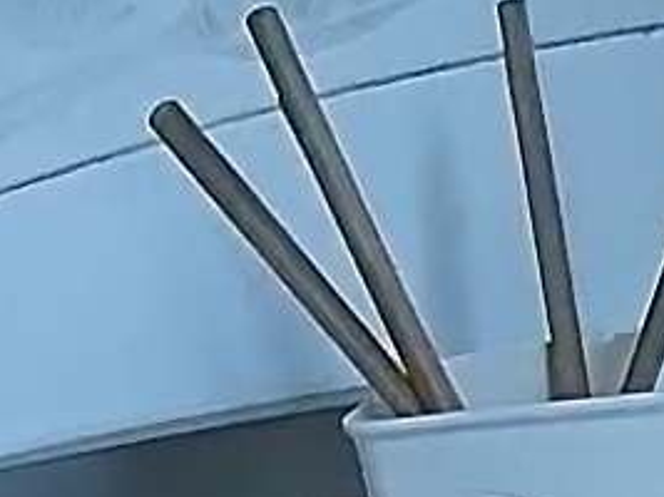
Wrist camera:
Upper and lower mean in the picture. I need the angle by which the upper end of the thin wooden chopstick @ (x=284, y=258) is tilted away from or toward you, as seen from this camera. toward me by 13°
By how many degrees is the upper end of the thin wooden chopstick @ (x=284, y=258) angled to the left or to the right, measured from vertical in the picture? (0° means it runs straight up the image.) to the left by 40°
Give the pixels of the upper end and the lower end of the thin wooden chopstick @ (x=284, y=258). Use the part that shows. (x=157, y=105) and (x=413, y=413)
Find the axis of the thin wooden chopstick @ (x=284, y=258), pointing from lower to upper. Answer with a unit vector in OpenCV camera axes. x=-0.61, y=-0.75, z=-0.24
